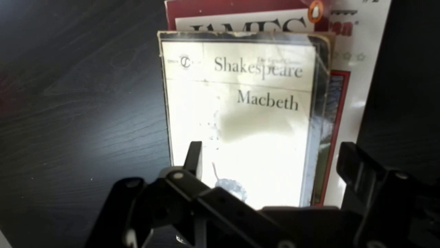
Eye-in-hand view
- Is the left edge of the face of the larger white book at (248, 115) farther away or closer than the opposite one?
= Farther away
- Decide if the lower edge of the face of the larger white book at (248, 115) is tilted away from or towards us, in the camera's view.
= Away
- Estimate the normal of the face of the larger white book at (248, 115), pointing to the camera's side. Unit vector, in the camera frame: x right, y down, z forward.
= [-0.41, 0.33, -0.85]
